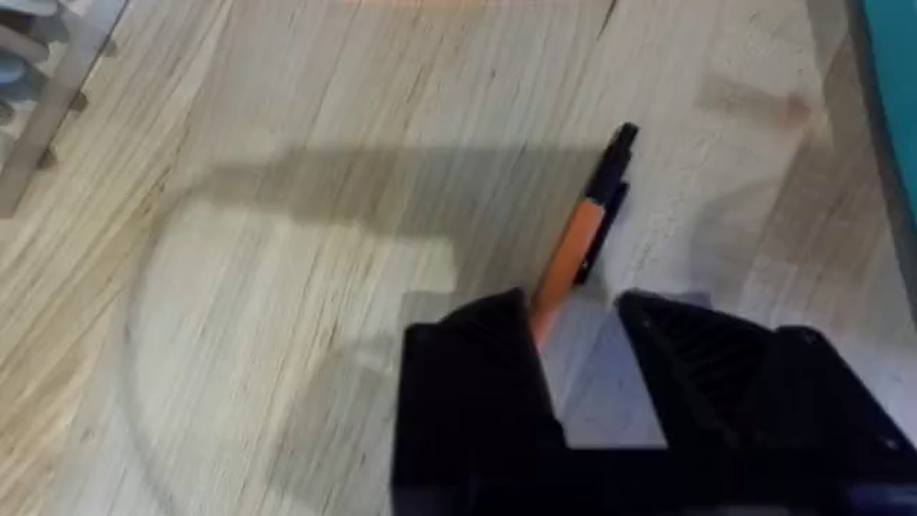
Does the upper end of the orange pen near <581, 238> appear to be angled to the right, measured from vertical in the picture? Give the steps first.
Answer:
Ends: upper <635, 125>; lower <531, 343>
Result: Yes
